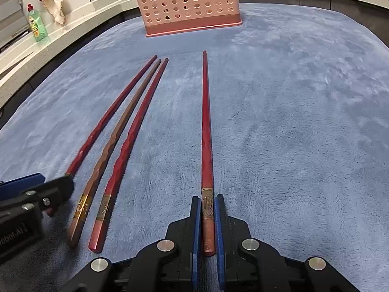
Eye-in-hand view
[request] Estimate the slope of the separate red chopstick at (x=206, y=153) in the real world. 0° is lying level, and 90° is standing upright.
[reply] 0°
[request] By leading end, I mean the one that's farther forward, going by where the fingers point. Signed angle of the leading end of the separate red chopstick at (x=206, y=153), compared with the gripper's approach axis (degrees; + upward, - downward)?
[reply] 34
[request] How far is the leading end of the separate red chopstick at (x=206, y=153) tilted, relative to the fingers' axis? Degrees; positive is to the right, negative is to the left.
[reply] -1
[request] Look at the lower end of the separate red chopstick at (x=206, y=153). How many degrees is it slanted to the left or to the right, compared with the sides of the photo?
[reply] 1° right
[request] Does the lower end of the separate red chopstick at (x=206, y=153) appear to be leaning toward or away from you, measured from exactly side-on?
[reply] toward
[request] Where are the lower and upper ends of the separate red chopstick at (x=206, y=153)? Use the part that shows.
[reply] (x=208, y=256) and (x=205, y=50)
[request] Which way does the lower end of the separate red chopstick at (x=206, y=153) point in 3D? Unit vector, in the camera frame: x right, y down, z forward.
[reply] x=-0.02, y=0.74, z=-0.67
